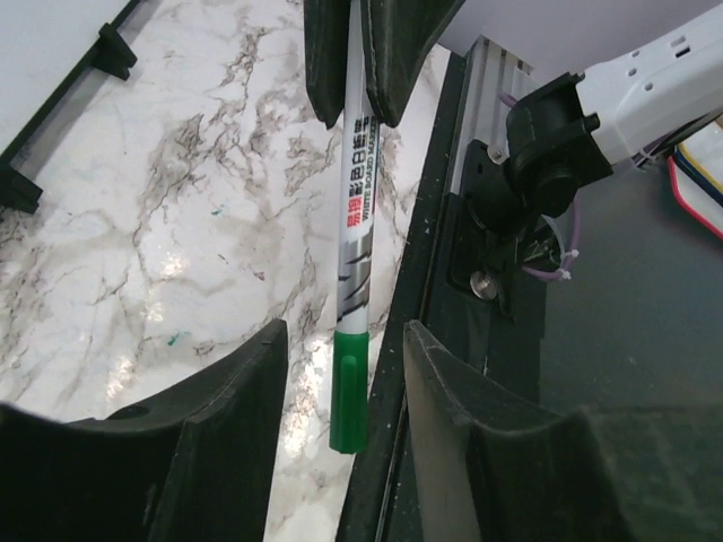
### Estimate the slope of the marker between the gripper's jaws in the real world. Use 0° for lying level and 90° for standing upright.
36 degrees

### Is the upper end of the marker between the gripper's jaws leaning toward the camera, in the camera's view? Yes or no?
yes

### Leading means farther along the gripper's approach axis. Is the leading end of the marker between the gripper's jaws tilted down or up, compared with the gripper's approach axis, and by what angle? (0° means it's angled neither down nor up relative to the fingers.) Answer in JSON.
{"direction": "up", "degrees": 52}

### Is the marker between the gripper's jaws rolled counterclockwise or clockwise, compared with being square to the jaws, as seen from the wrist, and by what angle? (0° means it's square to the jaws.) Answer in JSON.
{"direction": "clockwise", "degrees": 2}

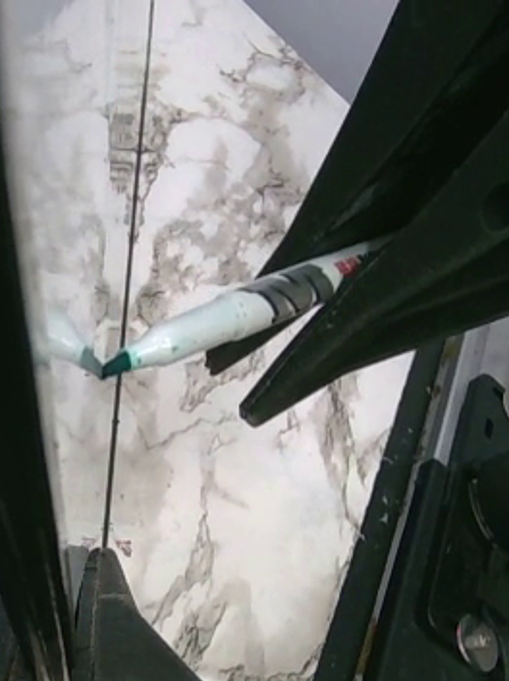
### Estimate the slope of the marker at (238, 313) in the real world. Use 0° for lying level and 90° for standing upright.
5 degrees

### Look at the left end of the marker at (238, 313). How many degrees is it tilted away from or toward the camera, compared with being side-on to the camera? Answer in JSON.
{"direction": "toward", "degrees": 47}

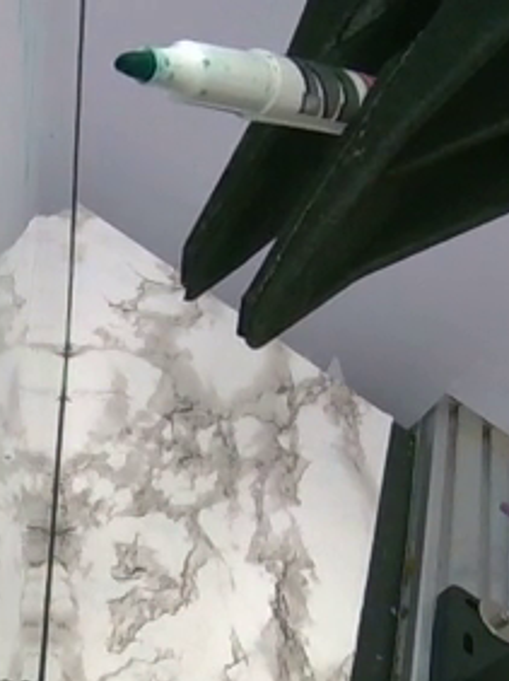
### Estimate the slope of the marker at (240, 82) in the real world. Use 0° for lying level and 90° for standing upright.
2 degrees

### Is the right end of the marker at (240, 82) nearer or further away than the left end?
further away

